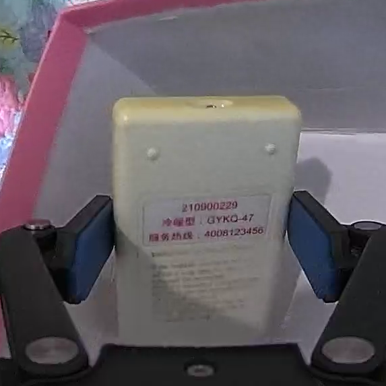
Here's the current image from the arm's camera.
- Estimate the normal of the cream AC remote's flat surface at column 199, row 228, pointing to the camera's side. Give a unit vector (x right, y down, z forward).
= x=0.13, y=0.38, z=-0.91
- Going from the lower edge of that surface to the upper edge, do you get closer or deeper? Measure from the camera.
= Closer
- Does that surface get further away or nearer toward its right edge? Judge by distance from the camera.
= Further away
